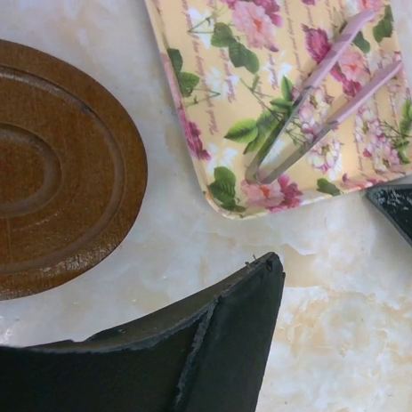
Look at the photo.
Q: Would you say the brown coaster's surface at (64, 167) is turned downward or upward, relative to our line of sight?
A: upward
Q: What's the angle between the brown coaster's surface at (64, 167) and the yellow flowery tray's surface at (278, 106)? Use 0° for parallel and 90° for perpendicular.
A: 3°
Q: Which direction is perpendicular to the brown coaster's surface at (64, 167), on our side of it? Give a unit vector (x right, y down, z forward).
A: (0.33, -0.12, -0.94)
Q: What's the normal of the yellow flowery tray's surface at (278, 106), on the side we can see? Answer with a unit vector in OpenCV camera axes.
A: (0.35, -0.08, -0.93)
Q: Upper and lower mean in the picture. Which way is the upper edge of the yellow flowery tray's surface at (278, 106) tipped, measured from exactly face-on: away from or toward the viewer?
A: away from the viewer
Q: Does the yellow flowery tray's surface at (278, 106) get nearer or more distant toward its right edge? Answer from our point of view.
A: more distant
